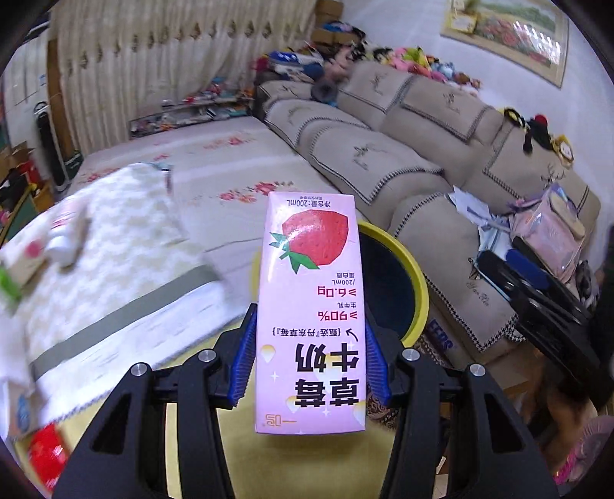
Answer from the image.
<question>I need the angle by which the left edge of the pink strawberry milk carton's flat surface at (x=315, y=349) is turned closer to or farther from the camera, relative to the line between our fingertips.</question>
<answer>2 deg farther from the camera</answer>
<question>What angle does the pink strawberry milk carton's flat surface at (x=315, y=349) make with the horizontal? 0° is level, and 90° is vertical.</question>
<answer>23 deg</answer>
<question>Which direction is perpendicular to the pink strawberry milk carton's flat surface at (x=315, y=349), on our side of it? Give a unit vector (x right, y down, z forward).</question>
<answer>[-0.01, -0.36, -0.93]</answer>
